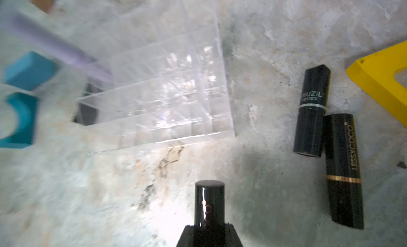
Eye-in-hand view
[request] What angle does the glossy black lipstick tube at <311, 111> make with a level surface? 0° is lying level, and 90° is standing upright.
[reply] 1°
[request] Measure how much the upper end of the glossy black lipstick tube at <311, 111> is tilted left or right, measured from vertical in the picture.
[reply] 9° right
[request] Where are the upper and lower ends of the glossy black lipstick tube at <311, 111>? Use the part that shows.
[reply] <319, 65> and <304, 155>
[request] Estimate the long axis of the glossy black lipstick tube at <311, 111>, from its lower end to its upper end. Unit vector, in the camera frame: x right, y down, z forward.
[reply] [0.21, -0.98, 0.07]
